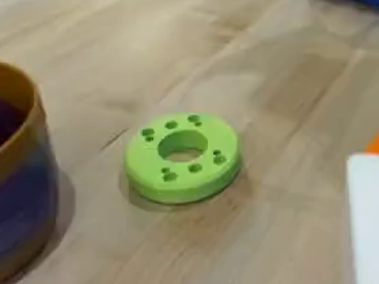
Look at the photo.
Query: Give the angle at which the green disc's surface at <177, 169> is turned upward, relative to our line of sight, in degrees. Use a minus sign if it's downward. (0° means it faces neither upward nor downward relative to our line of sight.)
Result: 46
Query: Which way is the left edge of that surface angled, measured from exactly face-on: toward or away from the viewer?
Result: away
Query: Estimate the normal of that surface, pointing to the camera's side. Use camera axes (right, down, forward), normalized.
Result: x=-0.12, y=-0.75, z=-0.66
